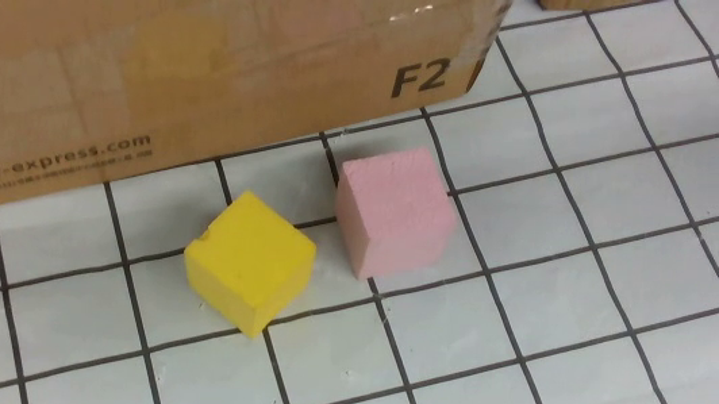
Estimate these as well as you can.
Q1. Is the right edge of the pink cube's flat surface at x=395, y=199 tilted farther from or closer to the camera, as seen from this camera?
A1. farther

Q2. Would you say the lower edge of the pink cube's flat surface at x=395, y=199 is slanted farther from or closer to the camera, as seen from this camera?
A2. closer

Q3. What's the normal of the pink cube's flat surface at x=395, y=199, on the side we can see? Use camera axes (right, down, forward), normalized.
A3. (0.15, -0.51, -0.85)

